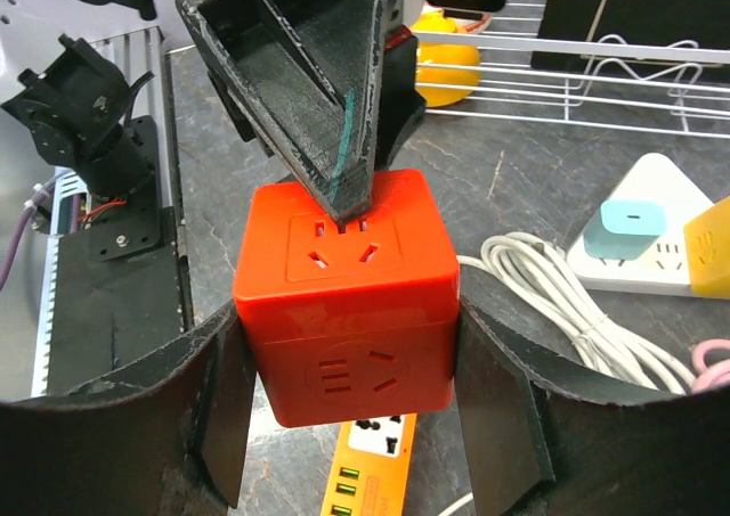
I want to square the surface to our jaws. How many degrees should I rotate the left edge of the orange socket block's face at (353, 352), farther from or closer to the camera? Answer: Turn it 4 degrees farther from the camera
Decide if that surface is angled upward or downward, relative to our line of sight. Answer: Downward
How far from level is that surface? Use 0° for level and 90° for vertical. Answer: 68 degrees
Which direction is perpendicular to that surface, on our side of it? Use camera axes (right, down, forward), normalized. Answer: x=0.09, y=0.59, z=-0.81
